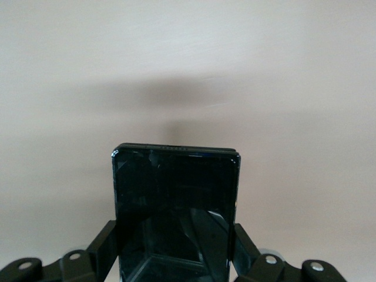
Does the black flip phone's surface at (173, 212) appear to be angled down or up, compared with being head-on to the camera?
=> down
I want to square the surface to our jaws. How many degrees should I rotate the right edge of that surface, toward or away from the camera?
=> turn it away from the camera by 7°
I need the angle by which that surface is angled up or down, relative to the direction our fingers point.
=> down by 7°
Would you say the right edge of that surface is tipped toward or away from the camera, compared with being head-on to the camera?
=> toward
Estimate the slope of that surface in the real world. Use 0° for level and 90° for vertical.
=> 12°
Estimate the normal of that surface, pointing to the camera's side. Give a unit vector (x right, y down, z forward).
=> (-0.12, 0.20, -0.97)
